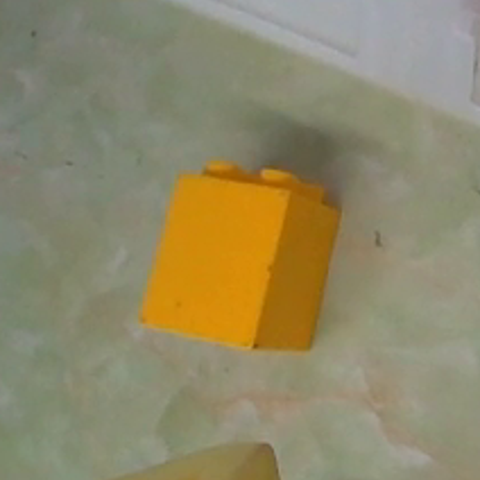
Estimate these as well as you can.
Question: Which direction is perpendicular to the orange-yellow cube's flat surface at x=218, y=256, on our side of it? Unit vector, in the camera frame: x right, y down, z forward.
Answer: (-0.48, -0.14, -0.87)

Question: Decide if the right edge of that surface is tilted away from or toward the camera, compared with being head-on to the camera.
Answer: Toward the camera.

